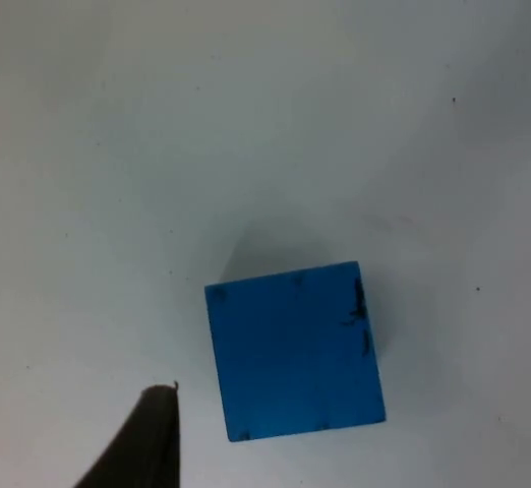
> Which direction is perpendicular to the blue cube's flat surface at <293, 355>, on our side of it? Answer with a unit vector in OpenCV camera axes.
[-0.01, -0.08, -1.00]
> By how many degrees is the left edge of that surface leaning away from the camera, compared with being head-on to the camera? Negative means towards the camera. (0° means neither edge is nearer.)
-2
